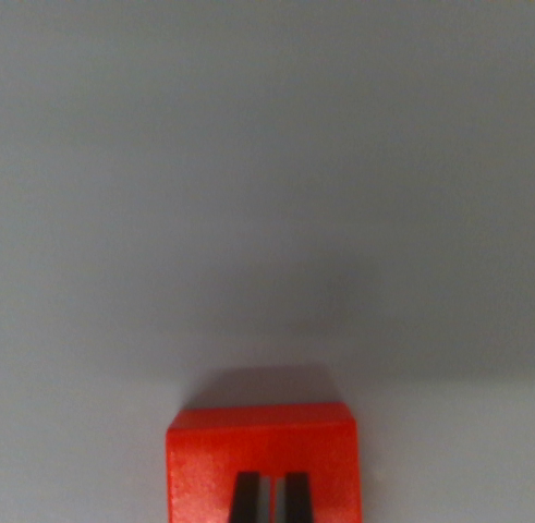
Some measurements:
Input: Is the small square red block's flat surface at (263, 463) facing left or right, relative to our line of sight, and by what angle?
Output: 1° right
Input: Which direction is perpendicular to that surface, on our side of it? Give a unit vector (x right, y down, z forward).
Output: x=0.02, y=-0.03, z=-1.00
